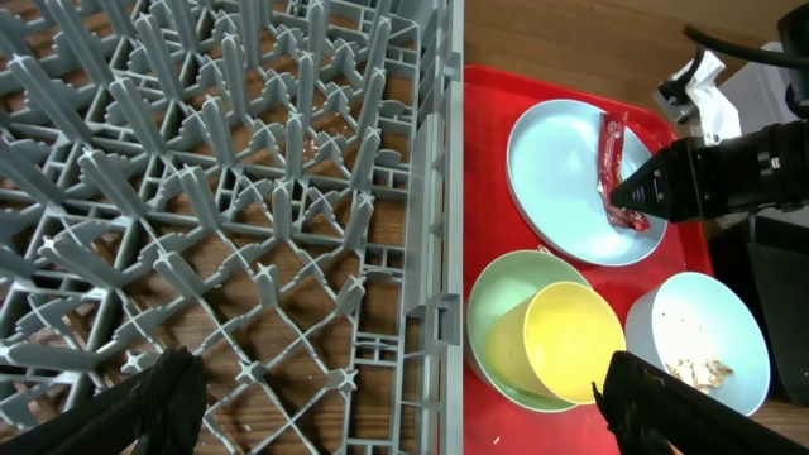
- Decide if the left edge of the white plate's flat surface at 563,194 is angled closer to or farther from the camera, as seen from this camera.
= Closer.
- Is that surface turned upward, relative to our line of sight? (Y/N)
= Y
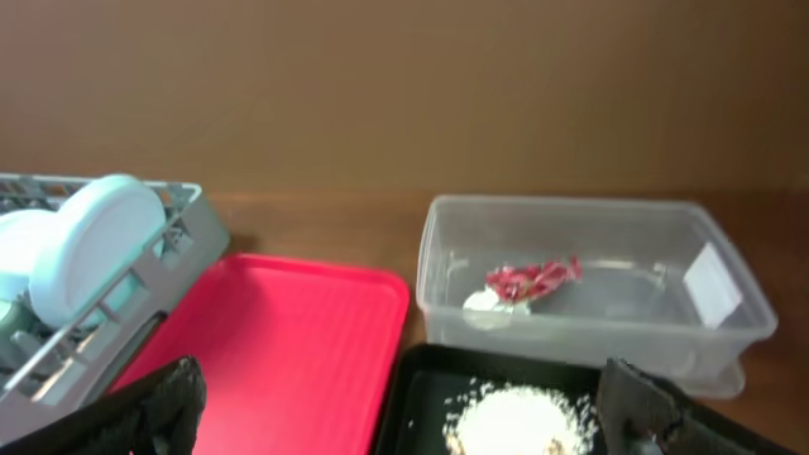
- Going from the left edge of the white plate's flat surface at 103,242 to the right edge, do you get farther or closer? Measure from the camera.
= Farther.
